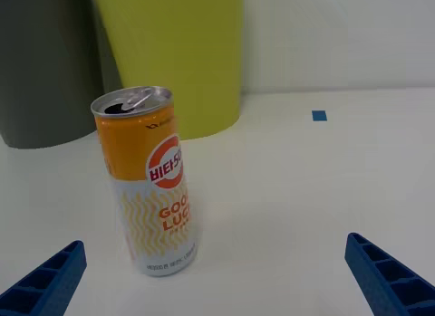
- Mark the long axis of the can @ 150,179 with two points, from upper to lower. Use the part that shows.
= 134,87 and 166,274
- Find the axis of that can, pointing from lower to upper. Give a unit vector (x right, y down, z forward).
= (-0.06, -0.87, -0.48)
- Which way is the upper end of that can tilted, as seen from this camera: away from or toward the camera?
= Toward the camera.
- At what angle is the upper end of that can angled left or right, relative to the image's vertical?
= Left by 10°.
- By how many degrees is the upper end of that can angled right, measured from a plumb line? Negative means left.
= 1
